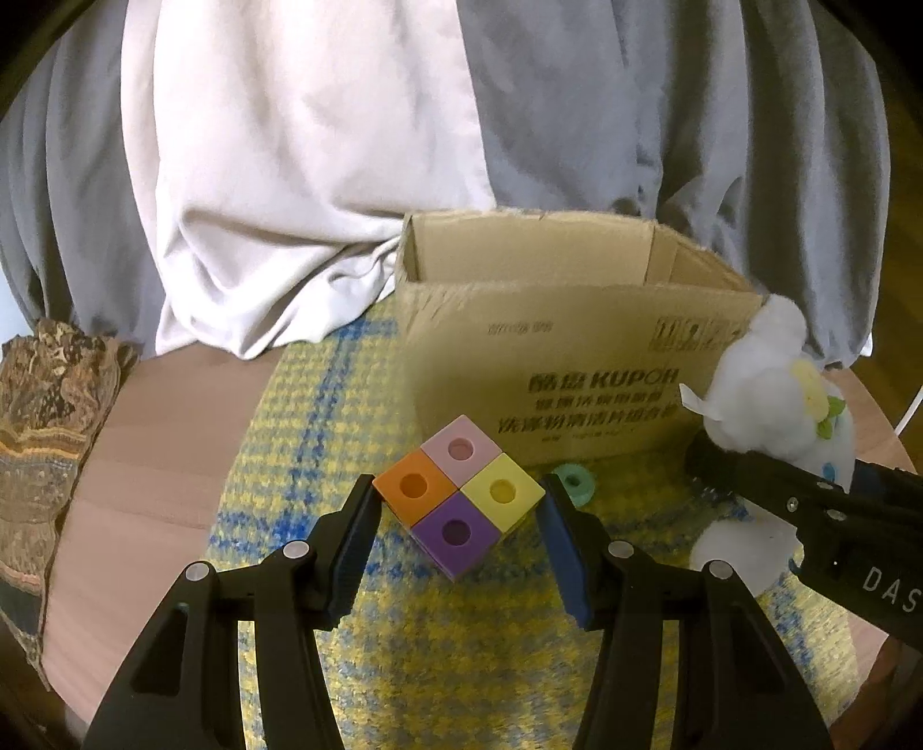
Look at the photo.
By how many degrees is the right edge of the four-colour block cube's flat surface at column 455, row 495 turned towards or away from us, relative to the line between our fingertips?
towards by 1 degree
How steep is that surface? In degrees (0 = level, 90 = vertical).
11 degrees
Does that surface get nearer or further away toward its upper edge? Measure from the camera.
further away
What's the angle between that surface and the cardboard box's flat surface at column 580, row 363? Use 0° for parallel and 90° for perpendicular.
78 degrees
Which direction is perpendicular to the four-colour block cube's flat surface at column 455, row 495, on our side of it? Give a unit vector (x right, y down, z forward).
x=0.00, y=-0.62, z=-0.79
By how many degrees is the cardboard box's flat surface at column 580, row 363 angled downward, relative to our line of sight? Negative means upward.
41
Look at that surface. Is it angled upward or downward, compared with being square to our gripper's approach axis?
down
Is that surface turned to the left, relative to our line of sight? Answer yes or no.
no
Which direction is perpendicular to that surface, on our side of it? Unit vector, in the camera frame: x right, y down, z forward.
x=0.07, y=0.64, z=-0.76
